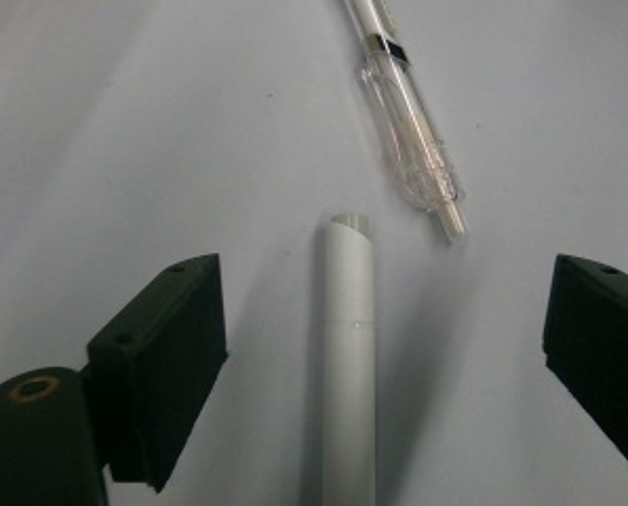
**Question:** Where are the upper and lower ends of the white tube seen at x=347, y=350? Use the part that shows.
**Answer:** x=348, y=213 and x=346, y=505

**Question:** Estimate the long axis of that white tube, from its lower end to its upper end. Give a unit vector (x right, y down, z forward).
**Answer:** (0.02, -0.98, 0.18)

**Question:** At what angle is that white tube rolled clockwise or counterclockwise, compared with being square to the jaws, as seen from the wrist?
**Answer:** 0°

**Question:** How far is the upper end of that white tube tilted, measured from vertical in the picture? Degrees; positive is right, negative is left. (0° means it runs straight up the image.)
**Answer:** 0

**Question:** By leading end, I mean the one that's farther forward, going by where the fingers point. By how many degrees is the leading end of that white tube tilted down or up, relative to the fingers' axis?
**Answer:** up by 62°

